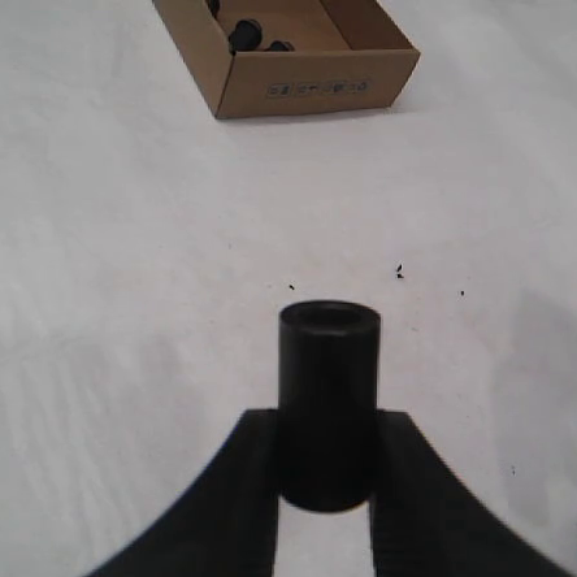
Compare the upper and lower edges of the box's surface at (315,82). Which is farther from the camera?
The lower edge
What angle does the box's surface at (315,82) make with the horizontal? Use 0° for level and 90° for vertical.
90 degrees
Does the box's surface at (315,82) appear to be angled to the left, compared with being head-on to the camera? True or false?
False
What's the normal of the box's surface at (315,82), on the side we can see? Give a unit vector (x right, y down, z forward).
x=0.43, y=0.82, z=-0.39
